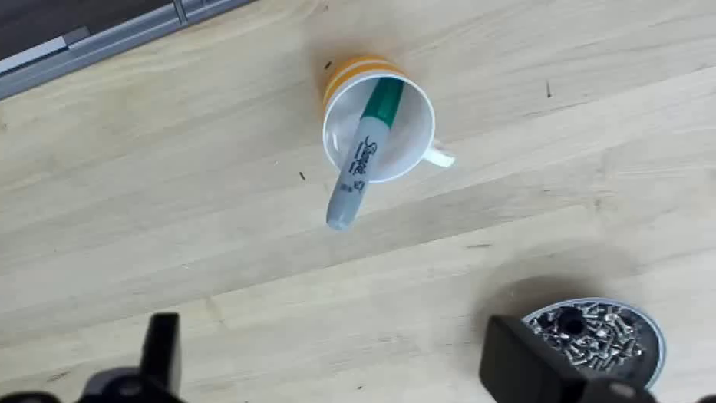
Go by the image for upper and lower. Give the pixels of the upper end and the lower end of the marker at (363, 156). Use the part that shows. (393, 78) and (334, 229)
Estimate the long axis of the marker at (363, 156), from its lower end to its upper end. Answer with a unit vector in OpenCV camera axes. (0.29, -0.82, 0.49)
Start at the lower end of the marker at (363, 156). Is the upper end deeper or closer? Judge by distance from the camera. Deeper.
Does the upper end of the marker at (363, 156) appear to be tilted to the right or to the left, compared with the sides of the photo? Right.
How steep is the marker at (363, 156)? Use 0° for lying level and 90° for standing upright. 49 degrees.
